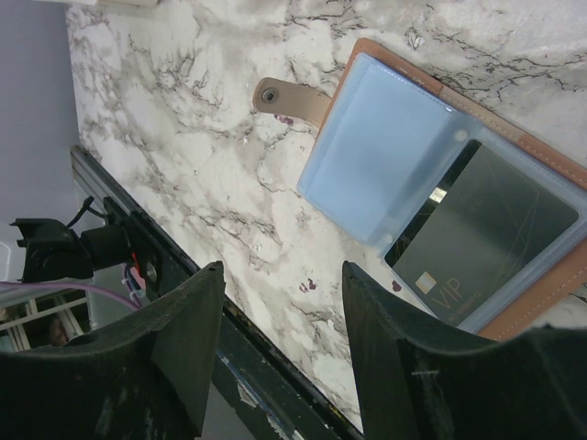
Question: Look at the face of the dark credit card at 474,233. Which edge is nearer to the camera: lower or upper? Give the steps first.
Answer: Normal (right, down, forward): x=-0.75, y=0.19, z=-0.64
Result: upper

